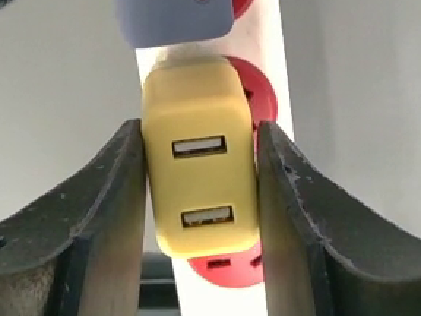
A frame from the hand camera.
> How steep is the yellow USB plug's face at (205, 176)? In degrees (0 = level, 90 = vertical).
20°.
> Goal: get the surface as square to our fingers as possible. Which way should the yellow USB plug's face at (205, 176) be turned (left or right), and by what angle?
Turn it 3° left.
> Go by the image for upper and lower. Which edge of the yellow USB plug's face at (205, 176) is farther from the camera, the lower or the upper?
Lower.
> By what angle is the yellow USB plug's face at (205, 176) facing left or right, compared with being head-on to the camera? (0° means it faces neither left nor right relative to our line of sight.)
2° right.
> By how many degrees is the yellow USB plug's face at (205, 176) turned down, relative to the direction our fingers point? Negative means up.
-43
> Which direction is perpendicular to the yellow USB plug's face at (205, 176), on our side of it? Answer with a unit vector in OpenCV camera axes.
(0.04, 0.30, -0.95)
